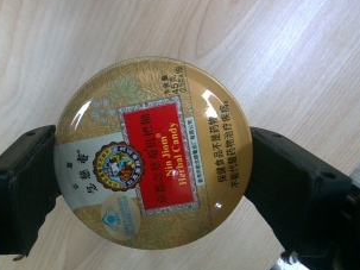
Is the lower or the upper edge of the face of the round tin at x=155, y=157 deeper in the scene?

Lower

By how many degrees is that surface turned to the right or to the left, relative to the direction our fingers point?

2° left

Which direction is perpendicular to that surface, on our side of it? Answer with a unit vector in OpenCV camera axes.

x=0.17, y=0.18, z=-0.97

